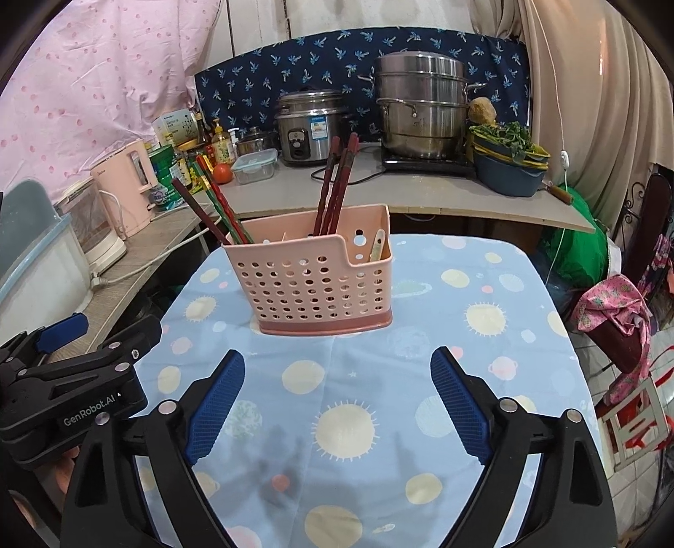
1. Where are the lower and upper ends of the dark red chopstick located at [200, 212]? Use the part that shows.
[228, 246] and [173, 178]
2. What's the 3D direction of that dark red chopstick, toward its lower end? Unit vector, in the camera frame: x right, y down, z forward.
(0.24, 0.52, 0.82)
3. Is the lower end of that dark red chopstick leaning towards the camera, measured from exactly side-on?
No.
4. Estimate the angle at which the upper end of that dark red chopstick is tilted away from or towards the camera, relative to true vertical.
11° towards.
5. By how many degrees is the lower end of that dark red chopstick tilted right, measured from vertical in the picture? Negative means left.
39
